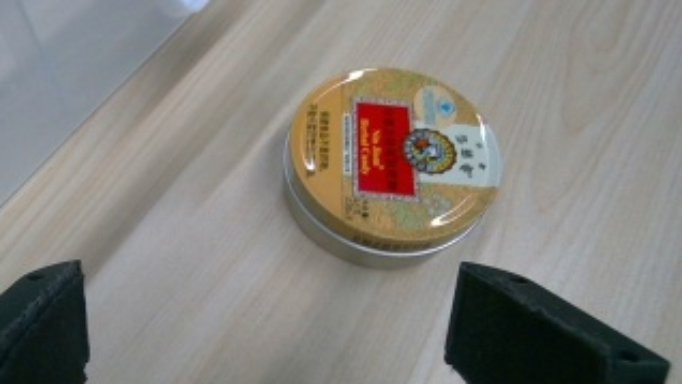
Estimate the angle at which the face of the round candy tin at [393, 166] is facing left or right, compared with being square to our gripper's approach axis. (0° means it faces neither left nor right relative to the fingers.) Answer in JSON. {"direction": "right", "degrees": 1}
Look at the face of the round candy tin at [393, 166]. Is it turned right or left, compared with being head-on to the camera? Right.
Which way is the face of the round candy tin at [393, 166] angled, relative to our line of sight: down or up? Up.
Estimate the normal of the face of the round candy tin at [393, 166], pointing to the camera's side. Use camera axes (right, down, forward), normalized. (0.22, -0.51, -0.83)
